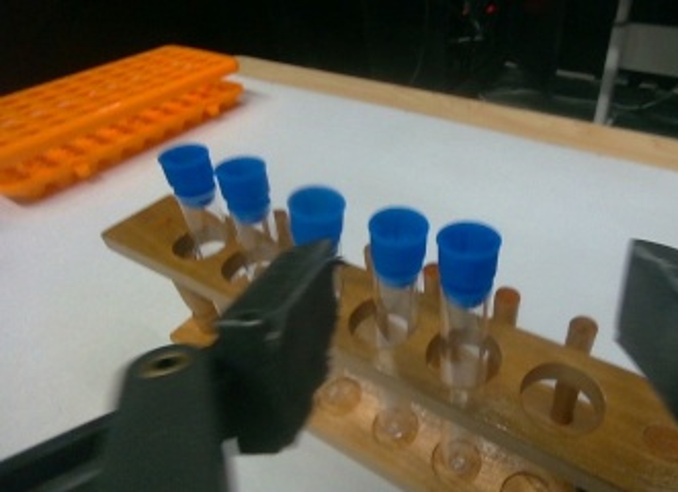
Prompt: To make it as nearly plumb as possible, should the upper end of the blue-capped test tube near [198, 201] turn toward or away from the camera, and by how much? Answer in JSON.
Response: {"turn": "away", "degrees": 5}

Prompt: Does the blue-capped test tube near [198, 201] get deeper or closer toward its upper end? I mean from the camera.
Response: Closer.

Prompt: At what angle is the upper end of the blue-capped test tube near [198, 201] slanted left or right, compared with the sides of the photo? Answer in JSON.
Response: {"direction": "left", "degrees": 17}

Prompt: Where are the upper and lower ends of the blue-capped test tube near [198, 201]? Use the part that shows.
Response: [181, 145] and [215, 255]

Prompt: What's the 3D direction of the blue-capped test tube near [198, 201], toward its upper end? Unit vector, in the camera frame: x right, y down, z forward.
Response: (-0.04, -0.74, -0.67)

